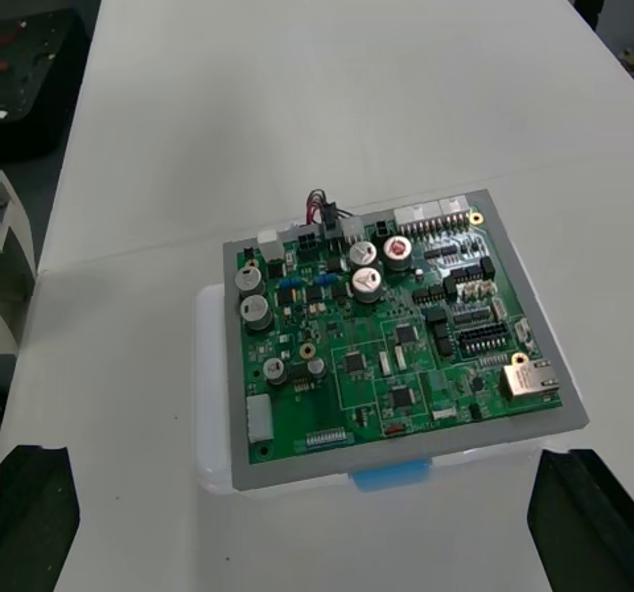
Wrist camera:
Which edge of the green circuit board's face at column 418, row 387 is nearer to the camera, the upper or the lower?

the lower edge

